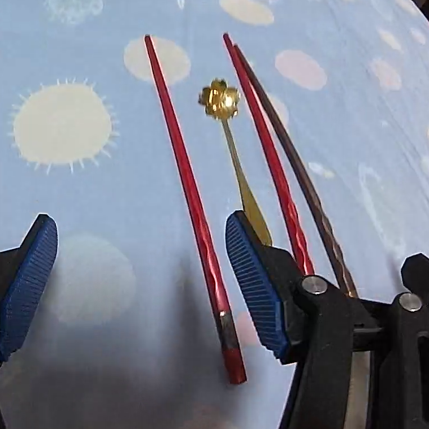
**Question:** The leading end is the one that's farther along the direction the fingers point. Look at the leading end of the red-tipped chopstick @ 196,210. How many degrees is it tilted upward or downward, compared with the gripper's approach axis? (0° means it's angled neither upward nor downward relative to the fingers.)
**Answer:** up by 40 degrees

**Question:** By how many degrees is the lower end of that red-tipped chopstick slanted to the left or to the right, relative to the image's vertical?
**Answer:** right by 15 degrees

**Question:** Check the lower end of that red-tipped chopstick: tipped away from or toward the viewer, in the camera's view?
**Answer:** toward

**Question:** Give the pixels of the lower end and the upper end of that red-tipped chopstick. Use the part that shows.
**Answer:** 239,384 and 146,35

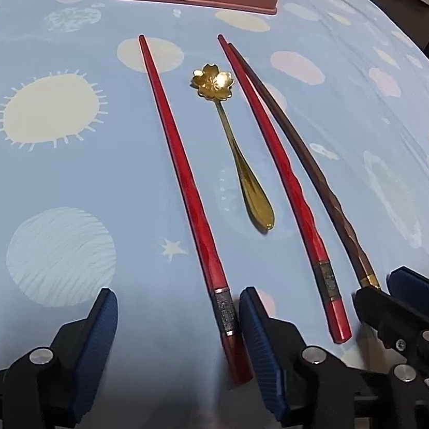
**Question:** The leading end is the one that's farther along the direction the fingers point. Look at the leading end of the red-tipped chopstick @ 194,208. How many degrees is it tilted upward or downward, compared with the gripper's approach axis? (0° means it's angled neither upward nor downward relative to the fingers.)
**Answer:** up by 46 degrees

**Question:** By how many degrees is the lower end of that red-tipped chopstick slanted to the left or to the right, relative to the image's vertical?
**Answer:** right by 17 degrees

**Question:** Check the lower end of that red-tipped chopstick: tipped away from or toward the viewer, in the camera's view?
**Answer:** toward

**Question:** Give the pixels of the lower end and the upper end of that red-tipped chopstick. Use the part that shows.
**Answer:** 244,382 and 140,35

